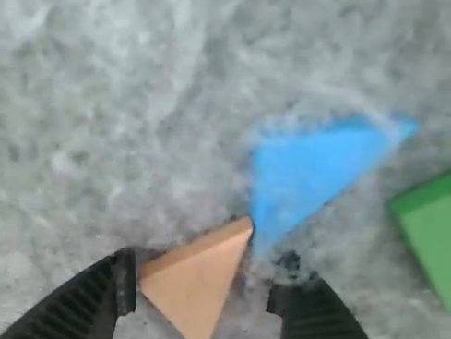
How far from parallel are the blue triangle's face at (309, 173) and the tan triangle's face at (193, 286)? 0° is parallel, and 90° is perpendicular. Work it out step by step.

Normal (right, down, forward): x=-0.11, y=0.46, z=-0.88
Other normal: x=0.00, y=0.37, z=-0.93
Result: 9°

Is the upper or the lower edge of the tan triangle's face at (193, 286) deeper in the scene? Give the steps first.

Normal (right, down, forward): x=0.00, y=0.37, z=-0.93
Result: the lower edge

